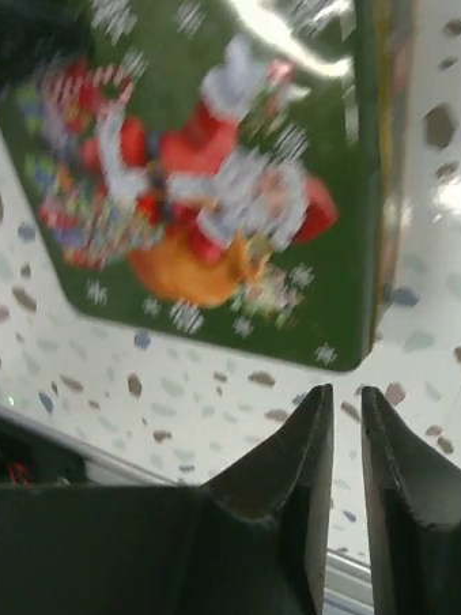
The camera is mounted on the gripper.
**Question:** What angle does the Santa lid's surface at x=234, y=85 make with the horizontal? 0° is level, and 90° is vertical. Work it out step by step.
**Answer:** Normal (right, down, forward): (-0.47, 0.51, -0.72)
Up: (-0.47, 0.46, -0.75)
Result: 3 deg

